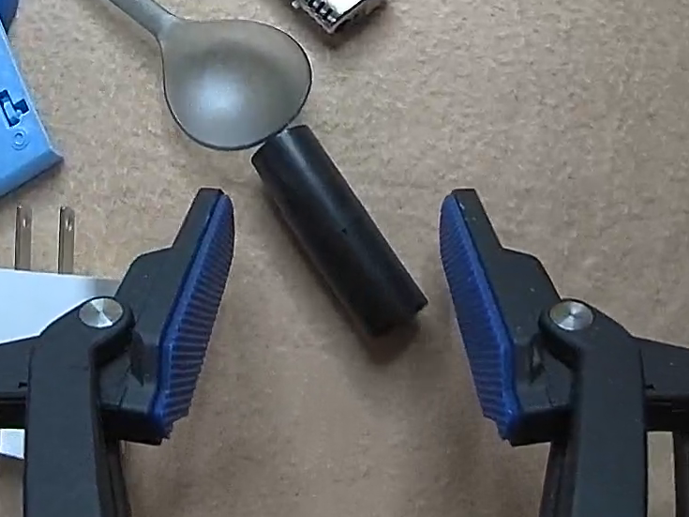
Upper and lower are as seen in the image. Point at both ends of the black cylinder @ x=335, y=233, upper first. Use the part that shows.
x=273, y=134 and x=399, y=330

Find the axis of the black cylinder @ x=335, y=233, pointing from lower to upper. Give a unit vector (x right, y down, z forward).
(-0.54, -0.84, 0.00)

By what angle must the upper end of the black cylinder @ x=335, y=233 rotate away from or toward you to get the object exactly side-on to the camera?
Turn it toward me by 3°

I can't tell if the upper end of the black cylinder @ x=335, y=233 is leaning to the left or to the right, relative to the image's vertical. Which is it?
To the left

